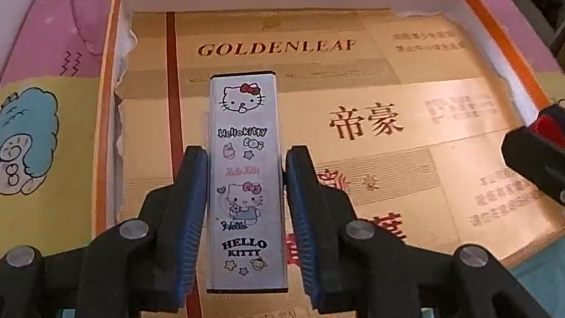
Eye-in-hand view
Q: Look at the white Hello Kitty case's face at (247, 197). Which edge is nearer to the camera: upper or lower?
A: Lower.
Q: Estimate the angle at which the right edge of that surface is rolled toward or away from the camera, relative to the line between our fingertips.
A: Toward by 4°.
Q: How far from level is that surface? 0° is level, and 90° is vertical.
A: 13°.
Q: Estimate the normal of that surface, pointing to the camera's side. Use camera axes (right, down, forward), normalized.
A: x=0.02, y=-0.33, z=-0.94
